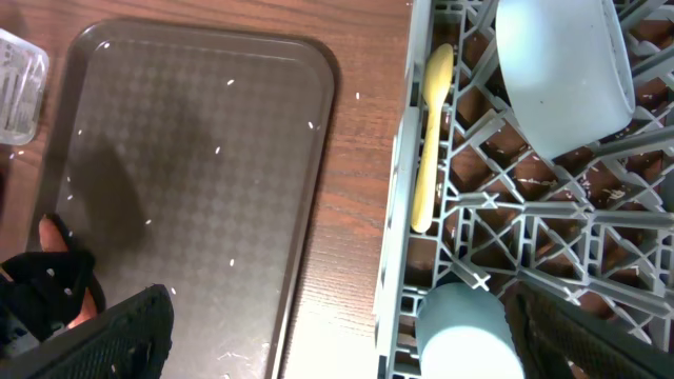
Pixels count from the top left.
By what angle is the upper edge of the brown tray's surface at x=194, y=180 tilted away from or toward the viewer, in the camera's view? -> 5° away from the viewer.
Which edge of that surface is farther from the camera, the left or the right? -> The left edge.
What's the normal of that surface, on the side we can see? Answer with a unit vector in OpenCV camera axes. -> x=-0.16, y=-0.05, z=-0.99
